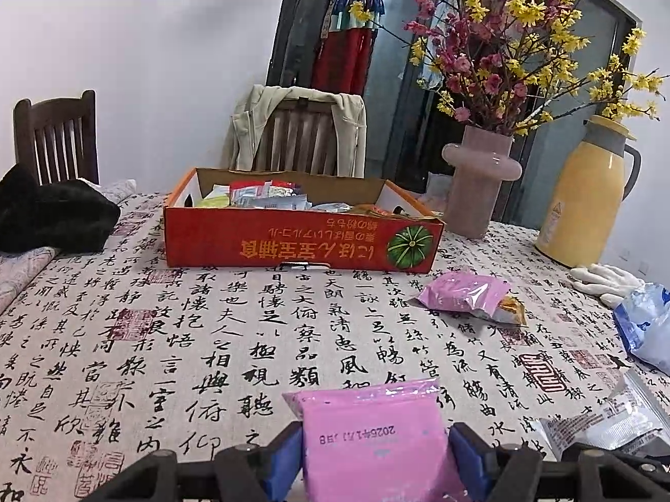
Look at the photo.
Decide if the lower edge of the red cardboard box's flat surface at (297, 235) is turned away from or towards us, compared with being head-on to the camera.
Away from us
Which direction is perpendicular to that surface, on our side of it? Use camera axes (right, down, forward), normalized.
(0.19, 0.45, -0.88)
